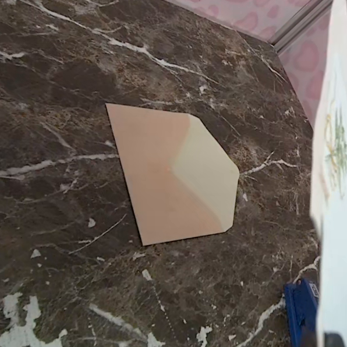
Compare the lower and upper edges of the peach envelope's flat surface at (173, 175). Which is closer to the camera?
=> lower
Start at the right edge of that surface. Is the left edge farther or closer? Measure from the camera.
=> closer
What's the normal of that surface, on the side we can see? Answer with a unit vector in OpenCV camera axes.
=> [0.55, -0.48, -0.68]
